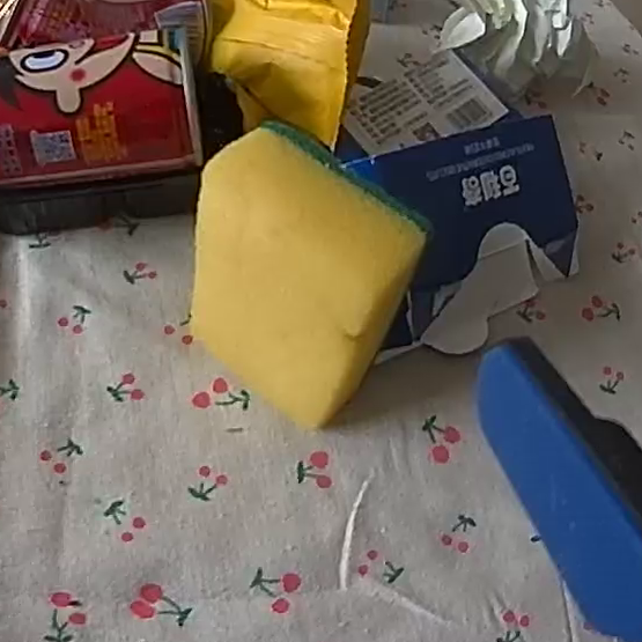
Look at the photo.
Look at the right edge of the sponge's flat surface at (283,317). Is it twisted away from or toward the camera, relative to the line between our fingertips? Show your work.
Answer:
Normal (right, down, forward): x=-0.55, y=0.63, z=-0.55
Line between the fingertips: x=0.98, y=-0.02, z=0.22
Result: Toward
